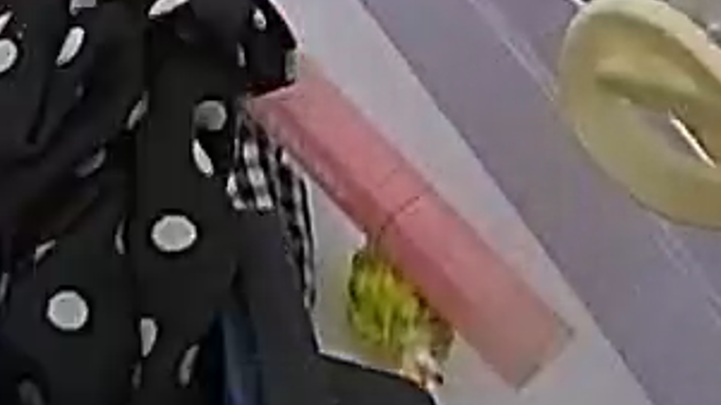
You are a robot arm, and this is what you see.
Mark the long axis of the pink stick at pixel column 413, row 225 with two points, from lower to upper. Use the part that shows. column 546, row 365 and column 280, row 84
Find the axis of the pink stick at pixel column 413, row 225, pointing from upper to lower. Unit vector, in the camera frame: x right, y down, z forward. [0.67, 0.71, -0.23]
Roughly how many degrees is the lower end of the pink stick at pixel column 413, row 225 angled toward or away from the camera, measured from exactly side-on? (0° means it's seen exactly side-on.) toward by 11 deg
